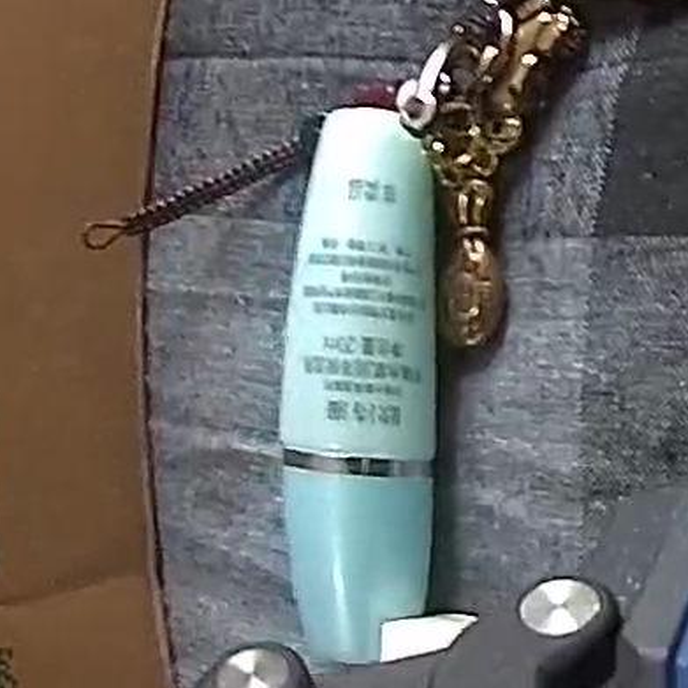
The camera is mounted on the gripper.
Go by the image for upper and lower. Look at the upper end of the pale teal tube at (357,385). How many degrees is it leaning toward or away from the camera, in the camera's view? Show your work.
Ends: upper (378,108); lower (366,662)
Axis, lower to upper (right, down, forward): [0.07, -1.00, 0.05]
Result: Away from the camera by 1 deg
